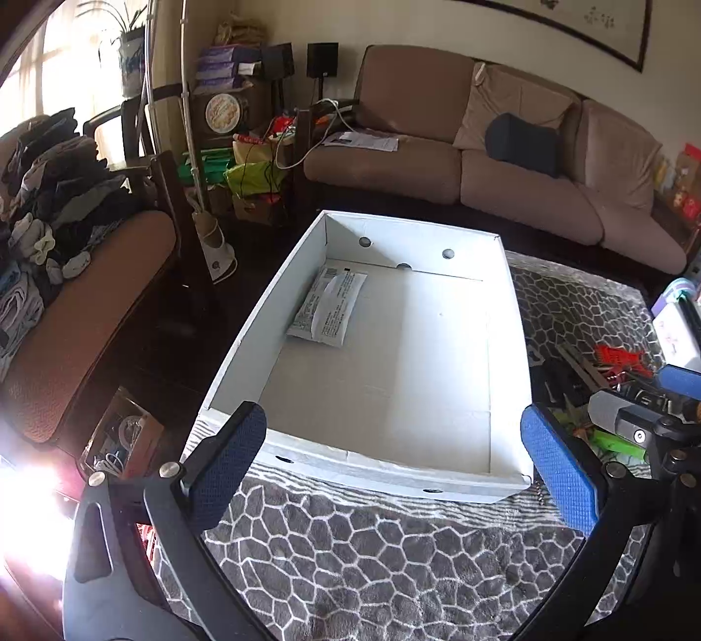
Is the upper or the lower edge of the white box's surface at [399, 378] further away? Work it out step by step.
Normal (right, down, forward): x=0.00, y=-0.66, z=-0.75
Result: Upper.

